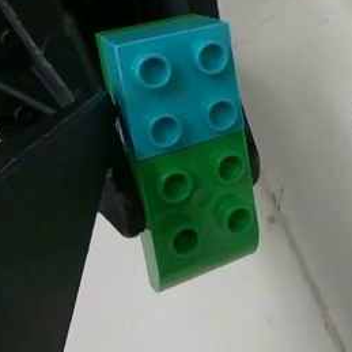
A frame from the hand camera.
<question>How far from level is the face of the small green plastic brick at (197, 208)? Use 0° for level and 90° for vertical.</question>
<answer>76 degrees</answer>
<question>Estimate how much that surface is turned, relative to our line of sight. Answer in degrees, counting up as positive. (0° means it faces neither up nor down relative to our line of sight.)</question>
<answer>-27</answer>
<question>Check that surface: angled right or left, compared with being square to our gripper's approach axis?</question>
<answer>right</answer>
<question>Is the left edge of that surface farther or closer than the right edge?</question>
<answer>closer</answer>
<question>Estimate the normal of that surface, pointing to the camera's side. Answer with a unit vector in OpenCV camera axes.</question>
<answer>[0.22, 0.38, -0.90]</answer>
